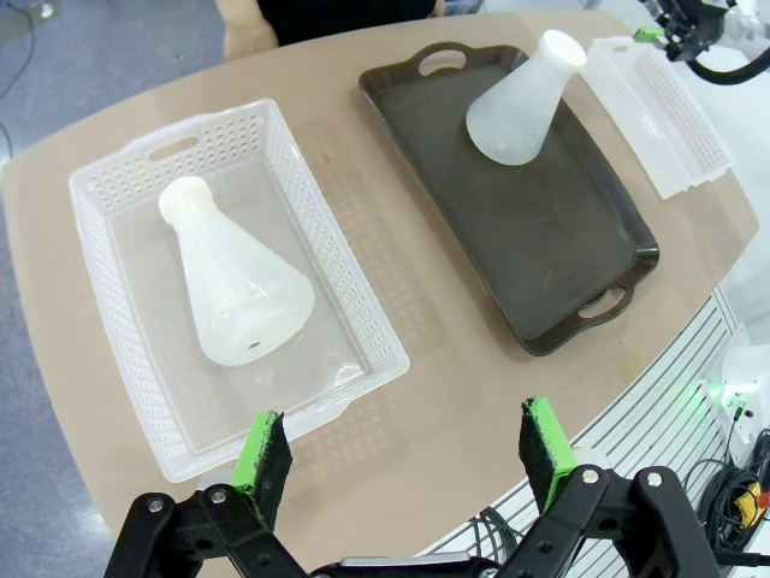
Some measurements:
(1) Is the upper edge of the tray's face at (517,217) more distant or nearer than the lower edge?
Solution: More distant.
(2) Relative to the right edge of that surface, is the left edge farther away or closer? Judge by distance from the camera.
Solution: Closer.
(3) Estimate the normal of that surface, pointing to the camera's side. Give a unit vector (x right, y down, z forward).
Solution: [0.23, -0.28, -0.93]
